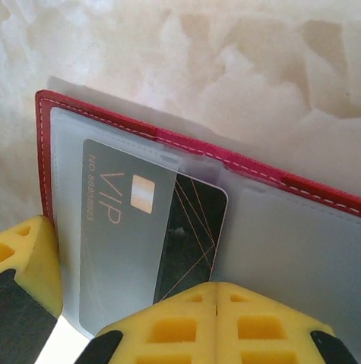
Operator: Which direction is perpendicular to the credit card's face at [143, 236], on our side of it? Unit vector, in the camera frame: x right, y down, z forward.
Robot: (-0.52, 0.20, -0.83)
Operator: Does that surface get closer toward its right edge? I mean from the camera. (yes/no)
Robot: yes
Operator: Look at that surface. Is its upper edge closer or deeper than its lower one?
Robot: closer
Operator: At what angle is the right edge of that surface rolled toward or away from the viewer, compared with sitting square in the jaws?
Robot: toward by 25 degrees
